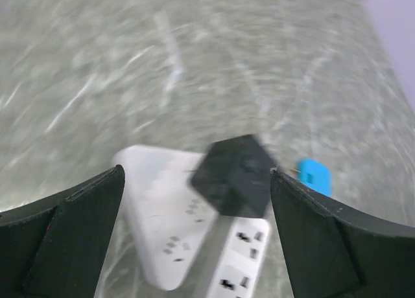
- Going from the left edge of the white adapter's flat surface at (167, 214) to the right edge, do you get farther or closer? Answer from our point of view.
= Farther.
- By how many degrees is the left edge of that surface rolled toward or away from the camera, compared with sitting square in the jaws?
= 35° toward the camera.
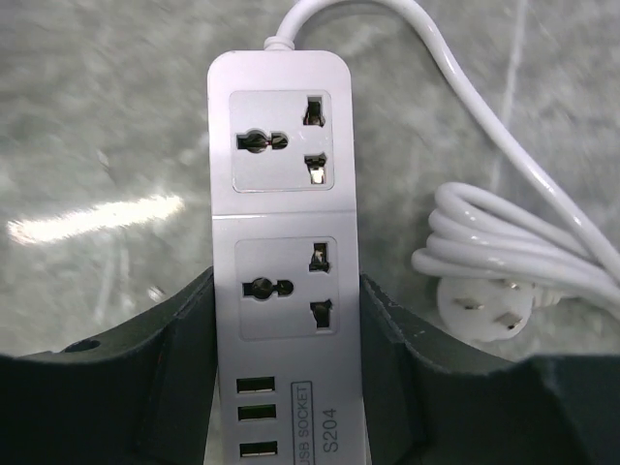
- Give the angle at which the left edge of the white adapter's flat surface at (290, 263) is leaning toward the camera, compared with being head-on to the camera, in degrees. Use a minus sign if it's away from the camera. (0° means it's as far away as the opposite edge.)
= 6
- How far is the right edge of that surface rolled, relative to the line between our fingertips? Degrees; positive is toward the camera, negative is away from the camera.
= -9
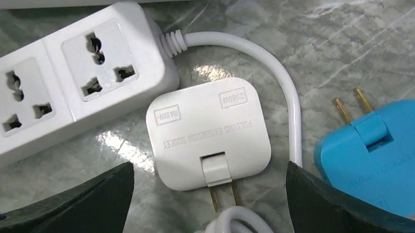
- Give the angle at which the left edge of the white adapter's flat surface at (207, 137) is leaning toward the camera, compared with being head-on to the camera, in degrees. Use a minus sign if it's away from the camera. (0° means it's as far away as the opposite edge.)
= -3
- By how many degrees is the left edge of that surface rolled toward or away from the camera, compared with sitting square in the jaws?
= 0°.
